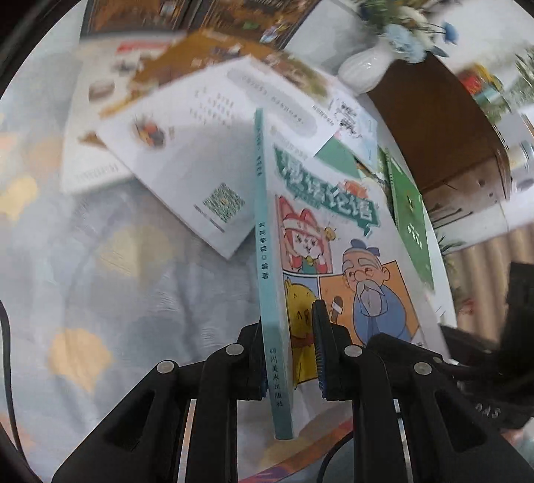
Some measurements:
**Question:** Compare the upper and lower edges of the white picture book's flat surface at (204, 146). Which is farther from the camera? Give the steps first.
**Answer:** Normal (right, down, forward): x=0.38, y=-0.26, z=-0.89
Result: the upper edge

